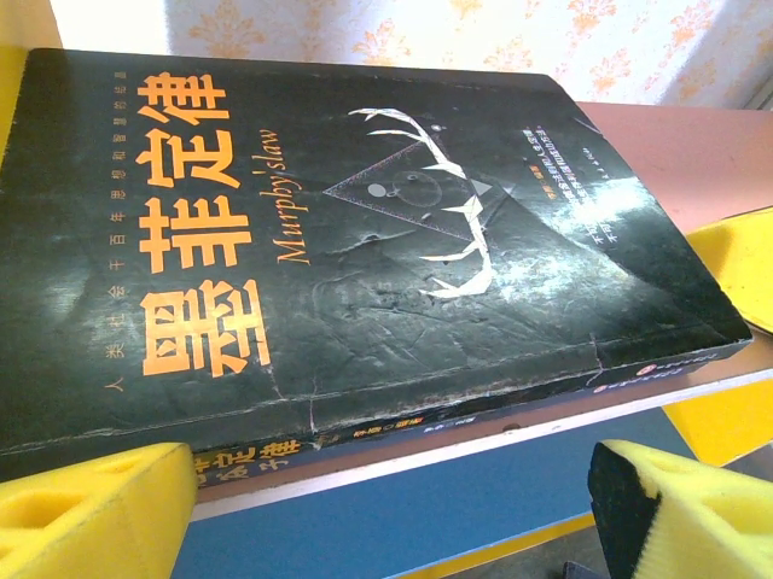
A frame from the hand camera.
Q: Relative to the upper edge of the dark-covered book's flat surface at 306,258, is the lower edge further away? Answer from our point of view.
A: Nope.
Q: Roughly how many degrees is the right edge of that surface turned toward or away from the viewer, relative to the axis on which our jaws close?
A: Away from the viewer by 13°.
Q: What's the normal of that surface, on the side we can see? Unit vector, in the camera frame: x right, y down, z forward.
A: x=0.21, y=-0.60, z=-0.77
